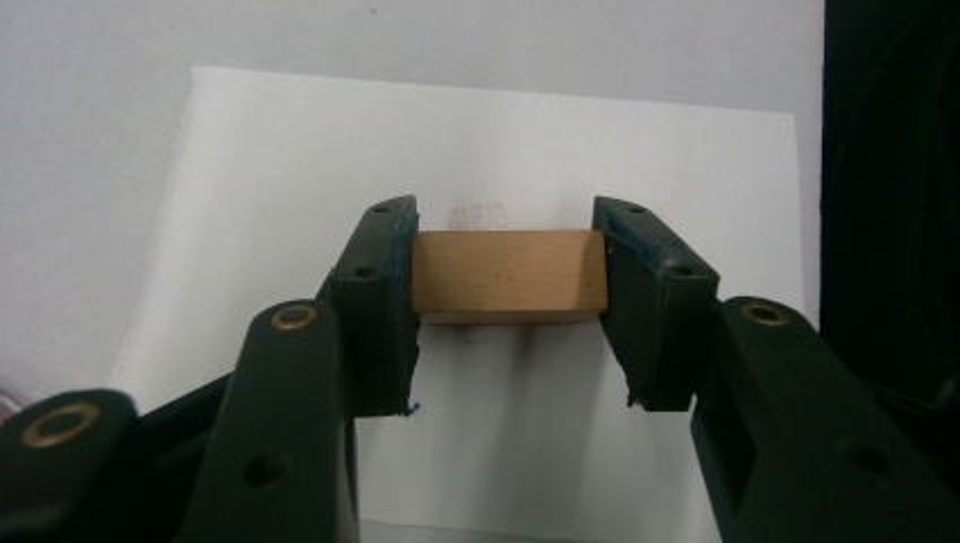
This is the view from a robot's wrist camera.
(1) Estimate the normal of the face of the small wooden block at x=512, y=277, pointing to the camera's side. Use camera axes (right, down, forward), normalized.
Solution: x=0.03, y=-0.26, z=-0.96
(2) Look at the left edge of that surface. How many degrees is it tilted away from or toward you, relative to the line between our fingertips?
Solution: 2 deg toward
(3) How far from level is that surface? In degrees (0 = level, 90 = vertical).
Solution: 4 deg
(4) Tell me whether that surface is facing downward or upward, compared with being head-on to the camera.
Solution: up
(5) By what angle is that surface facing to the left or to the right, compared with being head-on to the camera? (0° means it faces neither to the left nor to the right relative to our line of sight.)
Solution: 6 deg right
